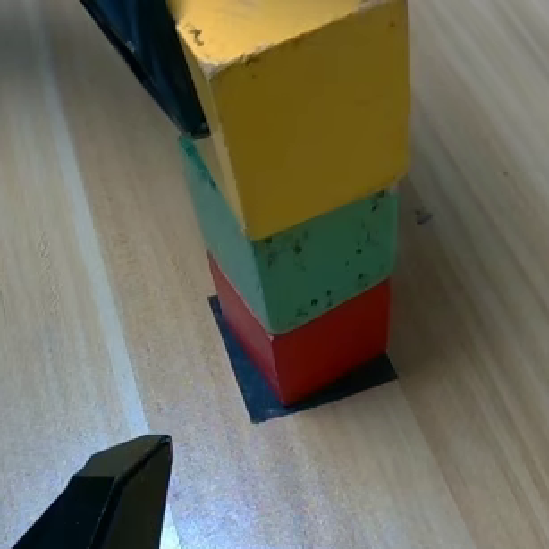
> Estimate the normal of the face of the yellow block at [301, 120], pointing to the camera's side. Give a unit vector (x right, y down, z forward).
(0.38, 0.60, -0.71)
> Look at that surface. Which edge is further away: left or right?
Right.
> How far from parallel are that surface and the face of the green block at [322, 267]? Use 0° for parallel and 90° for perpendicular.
6 deg.
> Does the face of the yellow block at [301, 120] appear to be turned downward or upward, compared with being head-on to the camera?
Down.
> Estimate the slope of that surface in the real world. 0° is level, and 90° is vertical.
85 deg.
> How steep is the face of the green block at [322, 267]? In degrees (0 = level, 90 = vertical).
88 deg.
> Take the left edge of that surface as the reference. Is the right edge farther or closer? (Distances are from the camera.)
Farther.
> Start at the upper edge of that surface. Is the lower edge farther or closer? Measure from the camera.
Farther.
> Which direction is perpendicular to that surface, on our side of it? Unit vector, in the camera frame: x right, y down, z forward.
(0.47, 0.60, -0.65)
